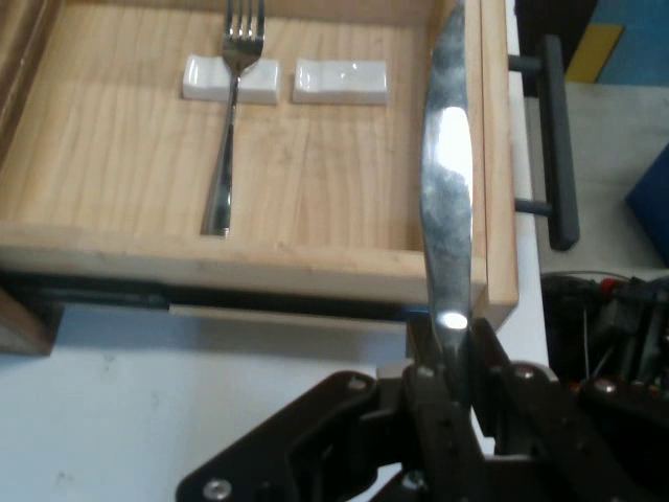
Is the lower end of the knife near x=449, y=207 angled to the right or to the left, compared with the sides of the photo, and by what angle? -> 1 degree right
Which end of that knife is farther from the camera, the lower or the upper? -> upper
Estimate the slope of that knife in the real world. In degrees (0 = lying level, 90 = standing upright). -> 18 degrees
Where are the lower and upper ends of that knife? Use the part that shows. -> x=451, y=404 and x=447, y=1
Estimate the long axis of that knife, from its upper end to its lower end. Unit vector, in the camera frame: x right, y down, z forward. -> [-0.01, 0.99, -0.11]
